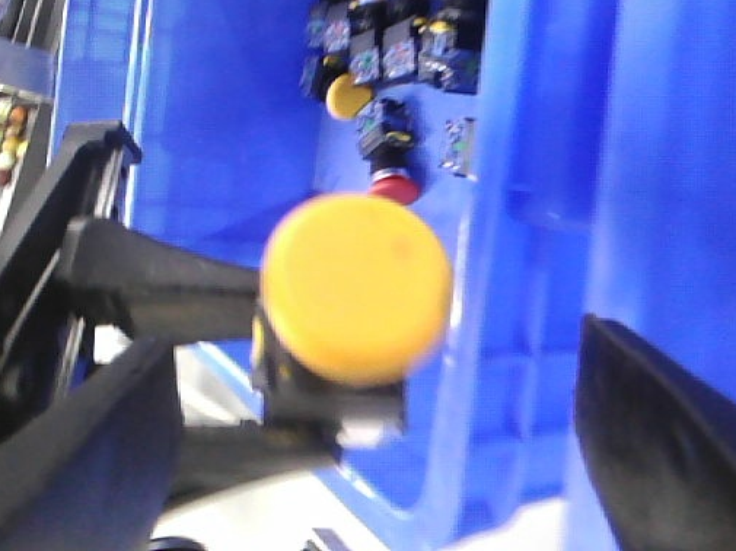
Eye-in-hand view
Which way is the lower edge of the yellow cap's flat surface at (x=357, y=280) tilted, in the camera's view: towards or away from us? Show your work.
Normal (right, down, forward): (0.10, -0.33, -0.94)
Result: towards

